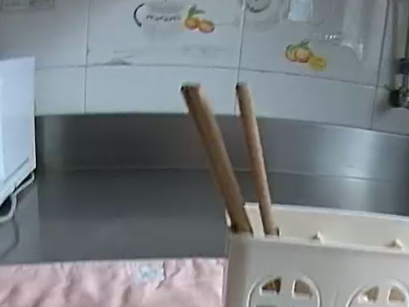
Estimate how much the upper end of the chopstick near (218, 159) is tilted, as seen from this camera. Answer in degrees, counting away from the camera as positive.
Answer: -28
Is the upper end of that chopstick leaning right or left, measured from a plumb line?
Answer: left
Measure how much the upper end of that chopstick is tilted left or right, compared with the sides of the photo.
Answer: left by 20°
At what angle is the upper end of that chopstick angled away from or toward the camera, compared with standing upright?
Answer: toward the camera by 17°
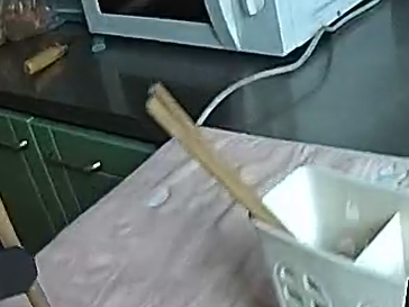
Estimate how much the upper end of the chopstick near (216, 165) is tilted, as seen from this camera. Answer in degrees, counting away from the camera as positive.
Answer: -23
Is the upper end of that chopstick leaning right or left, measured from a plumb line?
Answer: left
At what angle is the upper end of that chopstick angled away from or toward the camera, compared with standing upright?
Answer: away from the camera by 4°
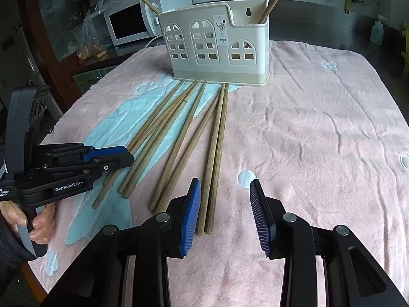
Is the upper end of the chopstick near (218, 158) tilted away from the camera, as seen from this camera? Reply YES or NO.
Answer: YES
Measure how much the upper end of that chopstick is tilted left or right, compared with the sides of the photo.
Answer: right by 7°
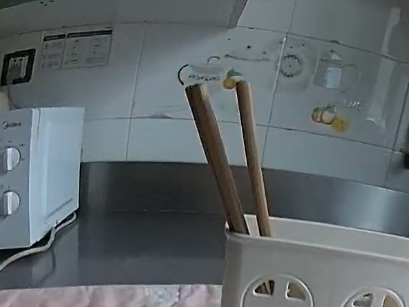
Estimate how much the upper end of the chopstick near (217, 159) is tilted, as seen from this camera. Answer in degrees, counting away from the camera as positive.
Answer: -19
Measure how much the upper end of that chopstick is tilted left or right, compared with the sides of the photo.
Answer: left by 18°
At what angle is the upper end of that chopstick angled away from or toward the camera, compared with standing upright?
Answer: toward the camera by 15°
